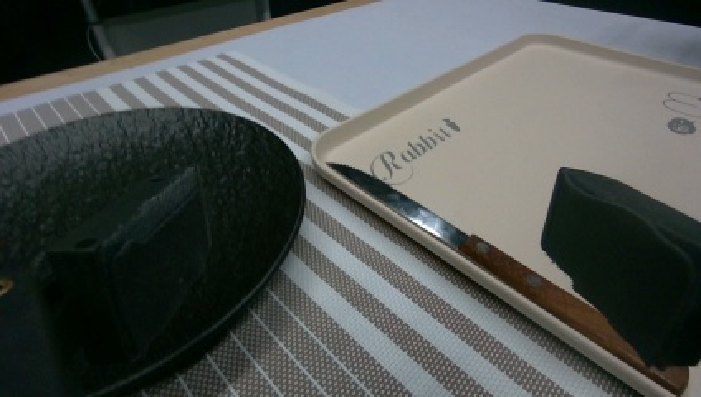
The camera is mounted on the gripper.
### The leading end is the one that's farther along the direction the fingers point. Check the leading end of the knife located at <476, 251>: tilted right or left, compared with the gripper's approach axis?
left

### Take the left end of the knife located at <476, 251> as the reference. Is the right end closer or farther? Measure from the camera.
closer

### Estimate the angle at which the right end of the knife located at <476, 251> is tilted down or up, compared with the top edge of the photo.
down by 32°

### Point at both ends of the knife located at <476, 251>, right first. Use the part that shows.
<687, 384> and <331, 159>

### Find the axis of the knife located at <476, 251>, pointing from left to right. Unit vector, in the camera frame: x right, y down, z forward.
[0.68, 0.47, -0.56]

